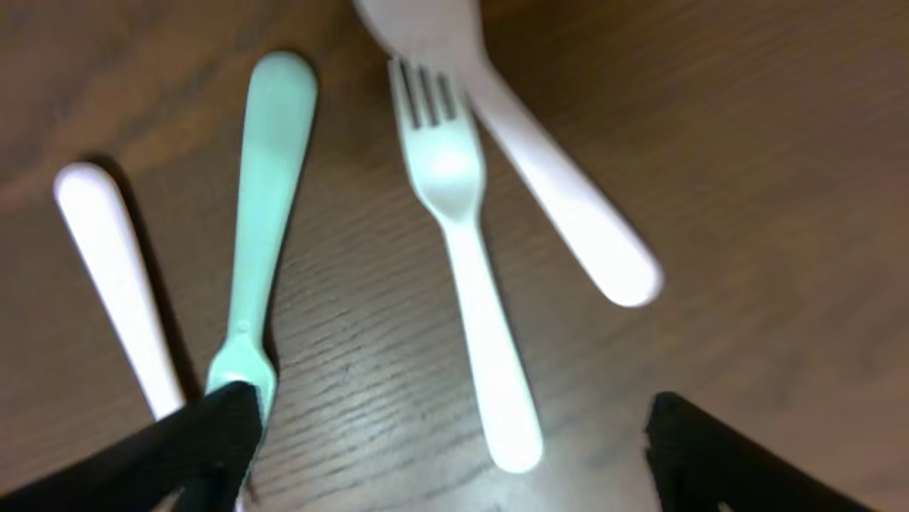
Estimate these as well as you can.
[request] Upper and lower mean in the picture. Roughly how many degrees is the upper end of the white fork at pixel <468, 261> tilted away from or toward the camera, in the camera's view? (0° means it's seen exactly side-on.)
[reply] toward by 15°
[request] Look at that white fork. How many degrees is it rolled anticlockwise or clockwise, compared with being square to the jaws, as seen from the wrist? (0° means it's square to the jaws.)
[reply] anticlockwise by 15°
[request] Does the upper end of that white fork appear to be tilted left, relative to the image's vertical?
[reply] yes
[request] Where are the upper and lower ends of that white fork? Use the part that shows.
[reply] <416, 54> and <521, 472>
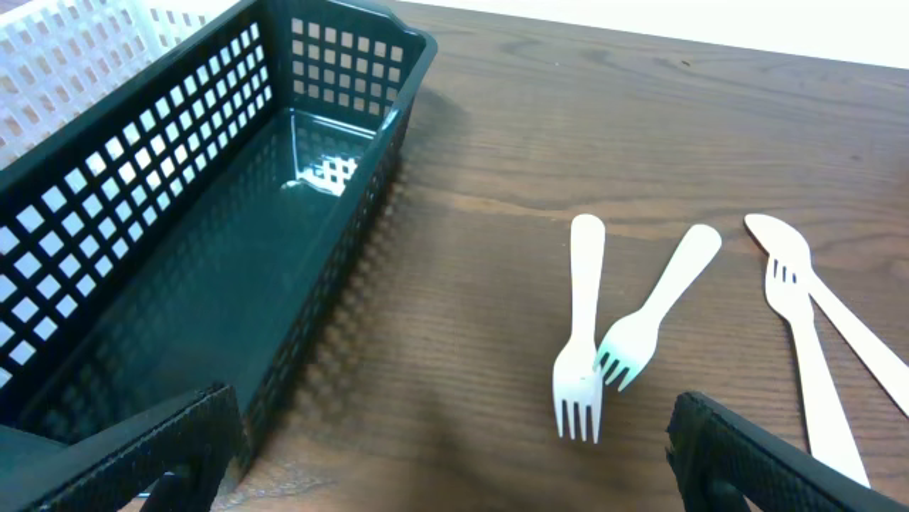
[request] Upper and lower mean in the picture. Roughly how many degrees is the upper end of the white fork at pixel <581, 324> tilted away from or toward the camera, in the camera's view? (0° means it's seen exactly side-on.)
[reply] away by 37°
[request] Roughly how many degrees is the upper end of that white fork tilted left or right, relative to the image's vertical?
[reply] right by 5°
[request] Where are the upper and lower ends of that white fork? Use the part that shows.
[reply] <590, 215> and <571, 438>
